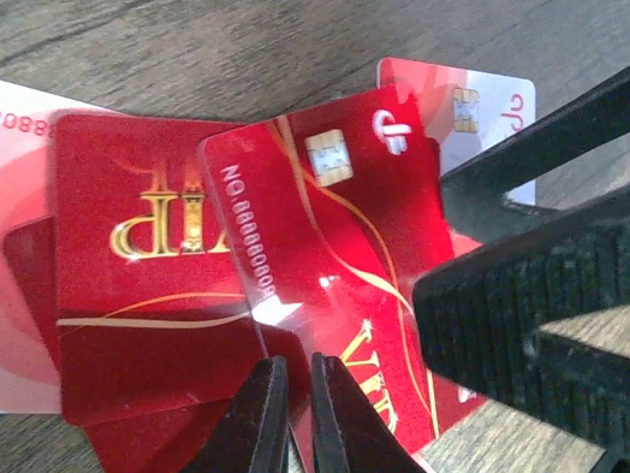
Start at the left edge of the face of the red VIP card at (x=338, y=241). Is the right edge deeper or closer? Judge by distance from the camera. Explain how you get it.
Normal (right, down, forward): (0.48, 0.07, -0.87)
Result: deeper
